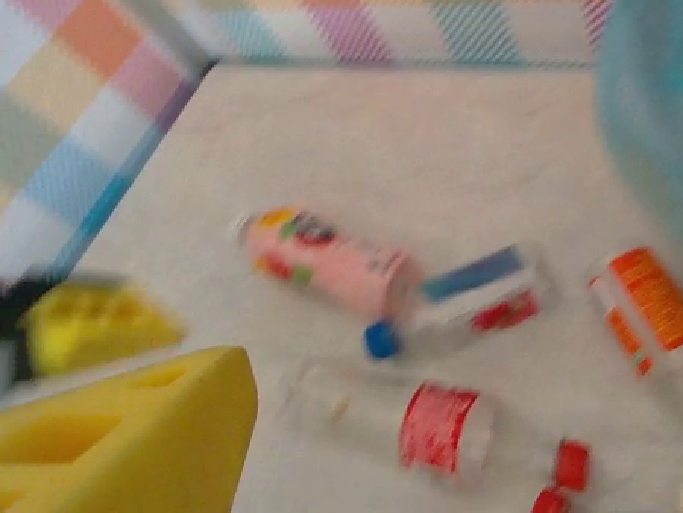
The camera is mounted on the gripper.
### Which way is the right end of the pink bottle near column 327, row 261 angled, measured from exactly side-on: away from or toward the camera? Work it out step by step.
Ends: right column 412, row 299; left column 239, row 220
Axis, left to right (right, down, forward): (0.75, 0.35, -0.57)
Result: Toward

